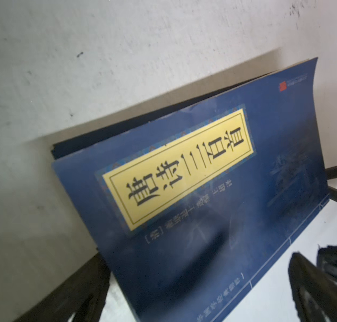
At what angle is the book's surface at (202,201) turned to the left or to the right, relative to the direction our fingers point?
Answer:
29° to the right
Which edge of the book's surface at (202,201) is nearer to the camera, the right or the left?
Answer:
The left edge
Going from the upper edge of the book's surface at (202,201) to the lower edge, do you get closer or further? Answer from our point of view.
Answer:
Further
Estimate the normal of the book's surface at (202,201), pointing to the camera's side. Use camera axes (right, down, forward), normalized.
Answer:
[0.30, 0.08, -0.95]
